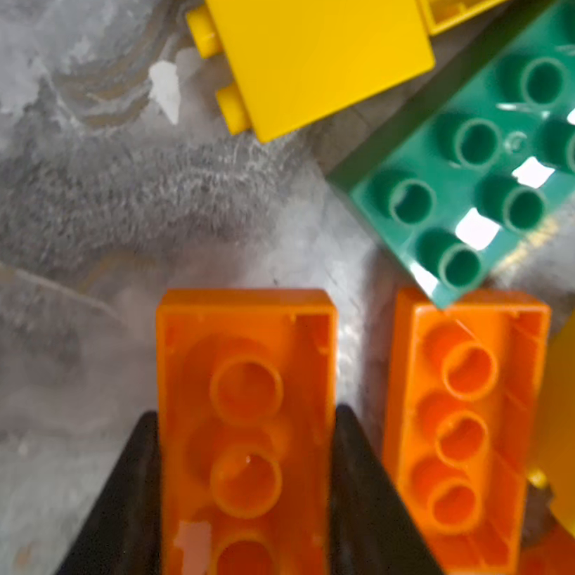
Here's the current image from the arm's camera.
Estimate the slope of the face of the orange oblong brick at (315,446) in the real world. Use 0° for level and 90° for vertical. 14 degrees
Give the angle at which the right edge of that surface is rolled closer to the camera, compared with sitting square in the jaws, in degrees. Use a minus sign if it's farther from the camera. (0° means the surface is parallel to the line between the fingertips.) -2
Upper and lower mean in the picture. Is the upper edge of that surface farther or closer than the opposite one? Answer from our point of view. closer
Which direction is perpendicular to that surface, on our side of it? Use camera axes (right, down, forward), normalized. (0.14, 0.13, -0.98)
